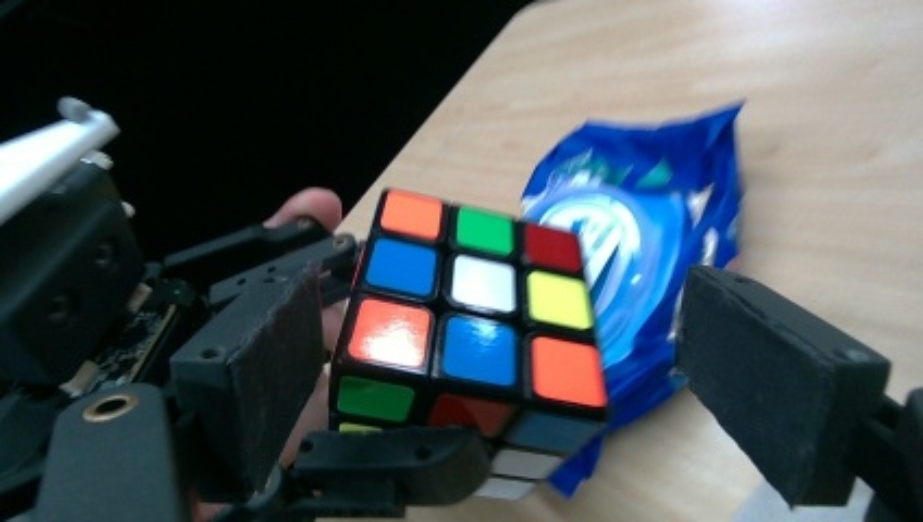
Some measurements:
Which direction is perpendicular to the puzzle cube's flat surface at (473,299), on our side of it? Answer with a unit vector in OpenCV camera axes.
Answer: [0.22, -0.66, -0.72]
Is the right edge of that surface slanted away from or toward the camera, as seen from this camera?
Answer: Away
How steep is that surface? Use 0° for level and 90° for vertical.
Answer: 45°
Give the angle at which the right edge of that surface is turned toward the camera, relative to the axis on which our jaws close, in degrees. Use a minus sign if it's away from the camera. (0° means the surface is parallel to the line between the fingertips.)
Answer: -12
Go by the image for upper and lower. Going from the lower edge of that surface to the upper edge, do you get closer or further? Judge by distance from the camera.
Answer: Further
